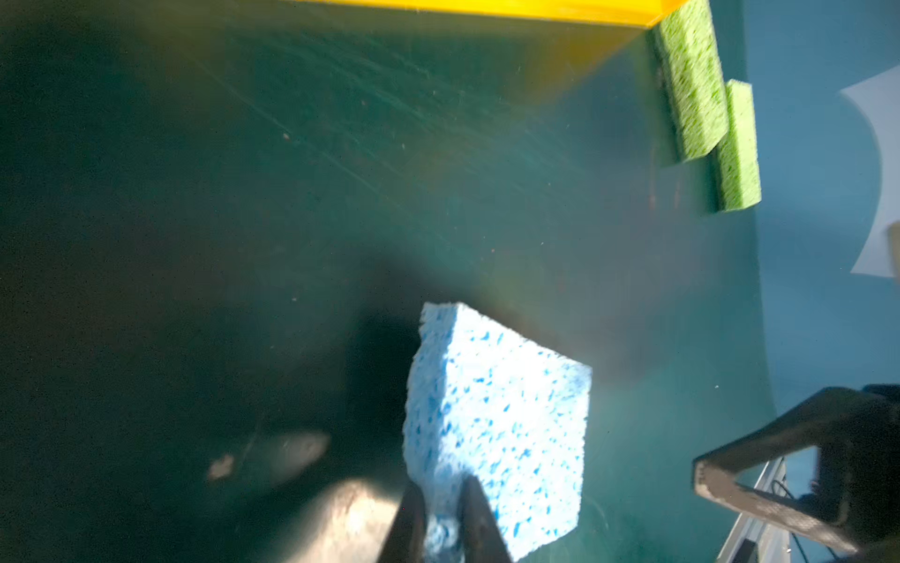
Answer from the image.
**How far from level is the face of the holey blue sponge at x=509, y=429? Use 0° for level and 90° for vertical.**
7°

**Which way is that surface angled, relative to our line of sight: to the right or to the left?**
to the right

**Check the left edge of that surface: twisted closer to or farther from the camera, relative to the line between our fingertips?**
closer to the camera

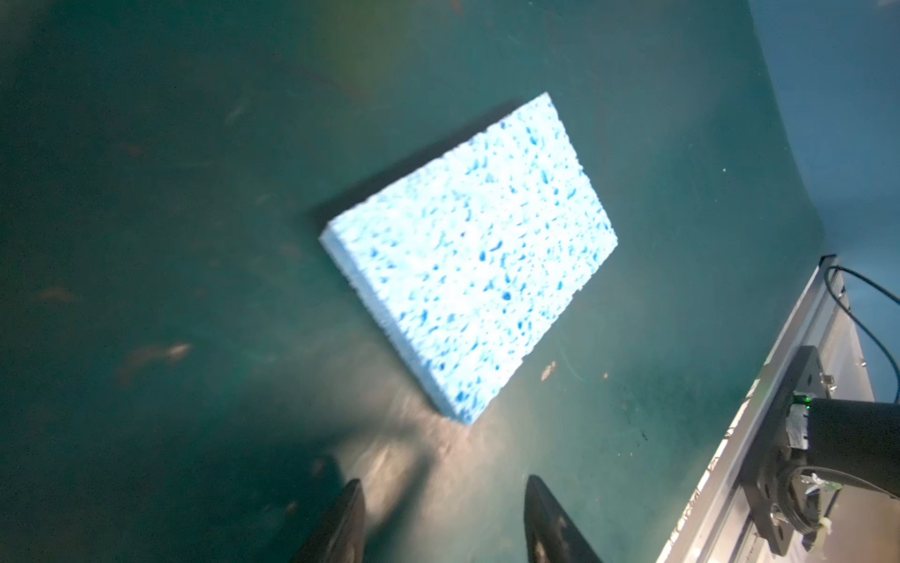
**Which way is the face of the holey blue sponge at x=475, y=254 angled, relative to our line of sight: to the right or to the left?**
to the right

